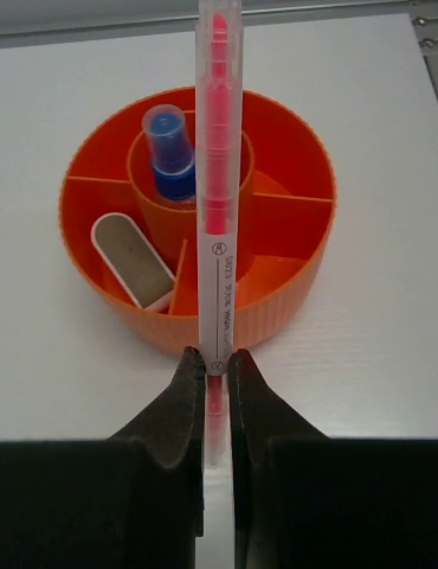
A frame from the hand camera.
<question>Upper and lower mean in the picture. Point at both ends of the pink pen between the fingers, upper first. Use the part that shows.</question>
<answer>(220, 0) and (214, 413)</answer>
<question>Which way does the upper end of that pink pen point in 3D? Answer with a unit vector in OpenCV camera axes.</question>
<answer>x=0.02, y=-0.87, z=-0.49</answer>
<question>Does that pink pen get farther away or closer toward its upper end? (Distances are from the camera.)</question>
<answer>closer</answer>
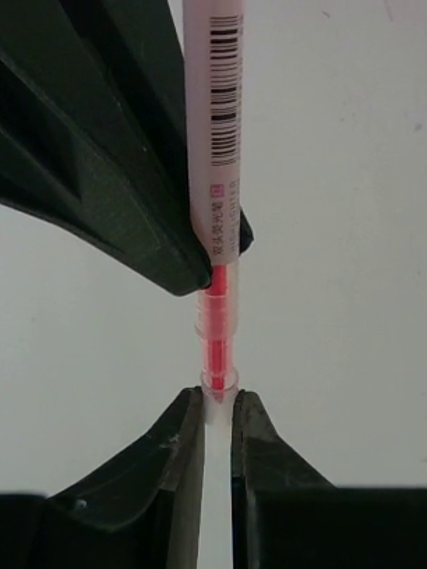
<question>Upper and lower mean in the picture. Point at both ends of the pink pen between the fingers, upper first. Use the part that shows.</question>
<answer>(213, 0) and (219, 401)</answer>
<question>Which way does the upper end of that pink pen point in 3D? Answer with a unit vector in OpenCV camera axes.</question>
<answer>x=-0.02, y=-0.79, z=-0.61</answer>
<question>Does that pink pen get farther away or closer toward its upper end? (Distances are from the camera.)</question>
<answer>closer</answer>
